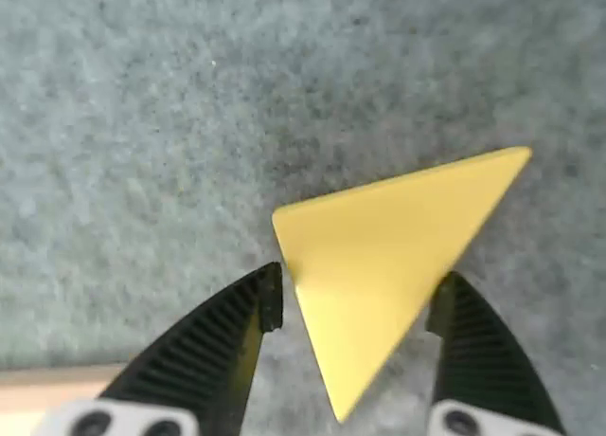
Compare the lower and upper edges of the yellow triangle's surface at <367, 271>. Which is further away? lower
